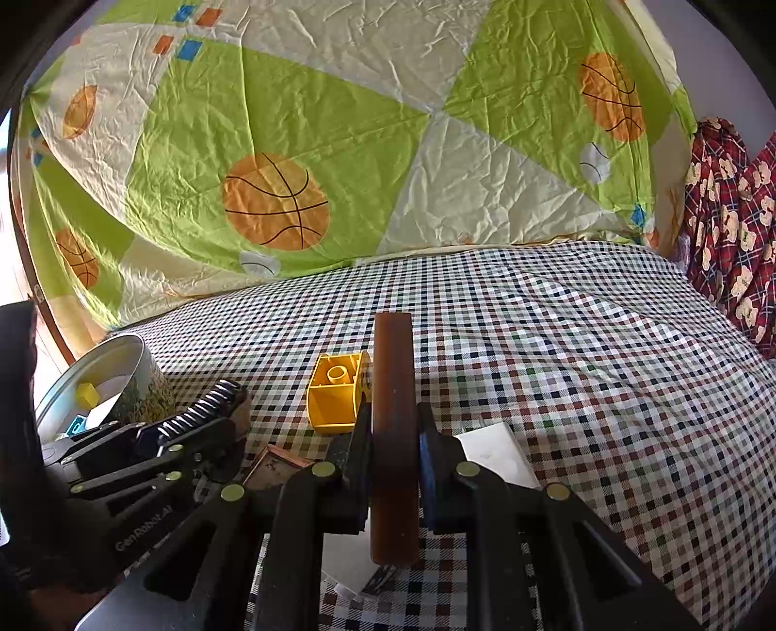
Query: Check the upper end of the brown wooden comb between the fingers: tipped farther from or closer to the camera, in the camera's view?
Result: Farther
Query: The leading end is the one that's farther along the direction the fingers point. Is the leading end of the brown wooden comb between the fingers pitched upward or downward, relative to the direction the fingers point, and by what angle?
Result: 46° up
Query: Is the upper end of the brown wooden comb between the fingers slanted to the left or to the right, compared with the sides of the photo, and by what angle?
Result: 1° left
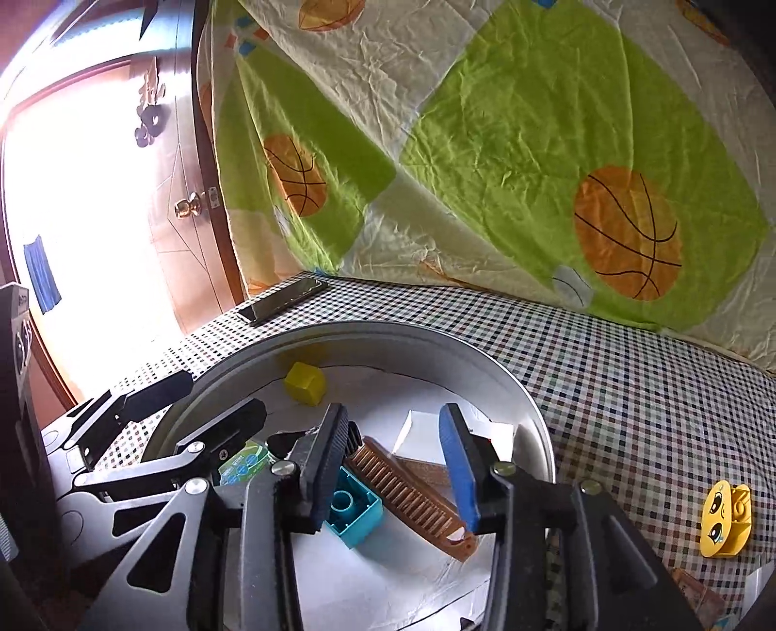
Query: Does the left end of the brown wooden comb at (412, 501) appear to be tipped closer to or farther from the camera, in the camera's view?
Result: Farther
